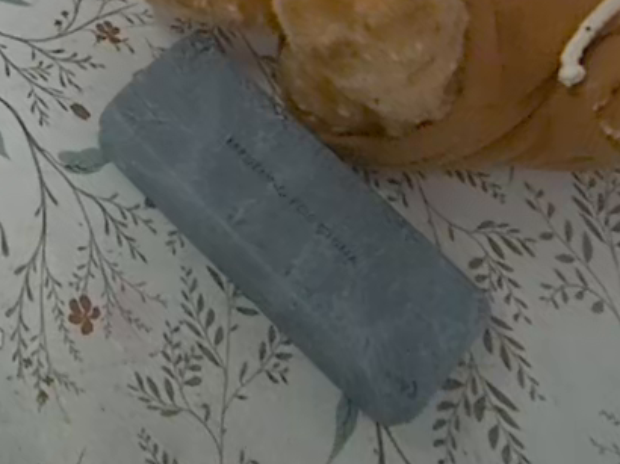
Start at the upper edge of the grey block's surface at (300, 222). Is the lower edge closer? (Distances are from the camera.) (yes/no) yes
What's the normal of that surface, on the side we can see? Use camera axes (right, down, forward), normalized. x=0.41, y=-0.37, z=-0.83
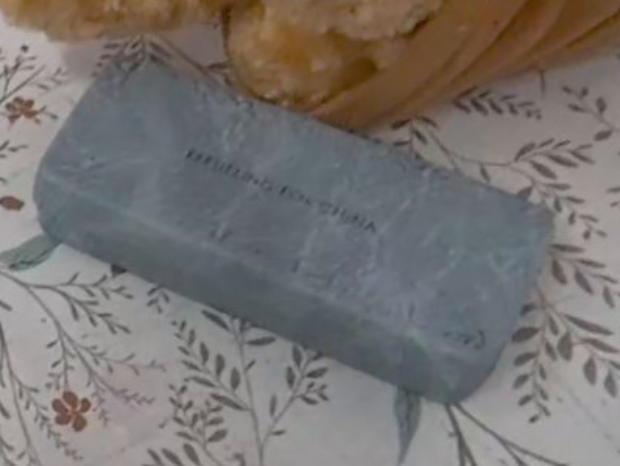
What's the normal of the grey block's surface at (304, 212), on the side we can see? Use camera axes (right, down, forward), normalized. x=0.24, y=-0.60, z=-0.76
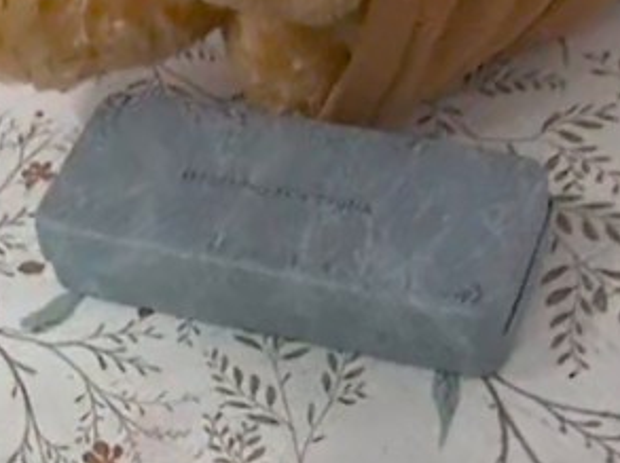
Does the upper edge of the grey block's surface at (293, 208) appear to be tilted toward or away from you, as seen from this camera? away from me
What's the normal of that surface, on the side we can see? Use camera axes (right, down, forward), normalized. x=-0.08, y=-0.71, z=-0.70
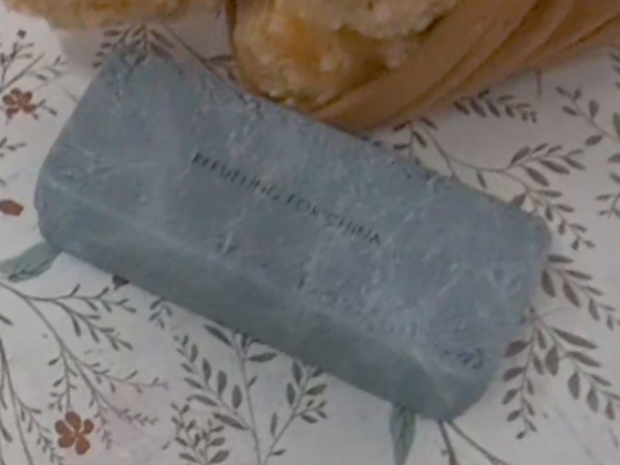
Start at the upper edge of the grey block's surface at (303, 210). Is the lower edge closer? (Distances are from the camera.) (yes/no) yes
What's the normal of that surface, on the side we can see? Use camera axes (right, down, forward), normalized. x=0.28, y=-0.57, z=-0.77
